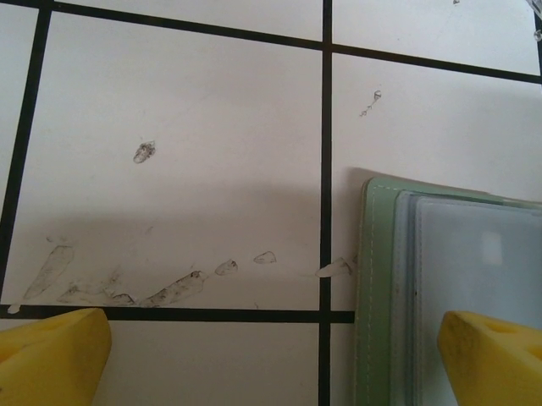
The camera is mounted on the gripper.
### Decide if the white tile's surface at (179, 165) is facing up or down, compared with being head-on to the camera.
up

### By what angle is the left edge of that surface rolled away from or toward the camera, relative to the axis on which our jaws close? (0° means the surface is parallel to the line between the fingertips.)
10 deg toward

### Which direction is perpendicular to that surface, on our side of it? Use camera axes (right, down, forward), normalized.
(0.18, -0.17, -0.97)

